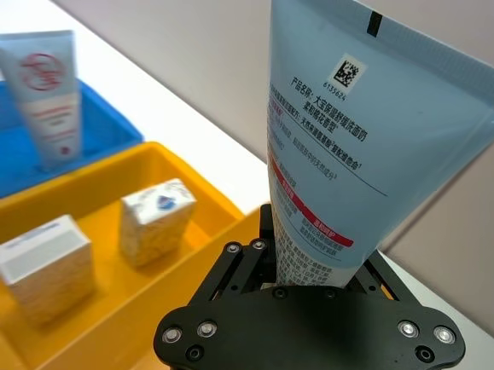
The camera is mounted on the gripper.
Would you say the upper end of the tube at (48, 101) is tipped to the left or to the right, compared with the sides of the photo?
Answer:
left
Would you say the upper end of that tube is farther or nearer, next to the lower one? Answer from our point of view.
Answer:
nearer
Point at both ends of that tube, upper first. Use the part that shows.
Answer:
(32, 26) and (62, 167)
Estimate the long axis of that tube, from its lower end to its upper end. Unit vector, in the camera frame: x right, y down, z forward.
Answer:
(0.25, -0.65, -0.71)
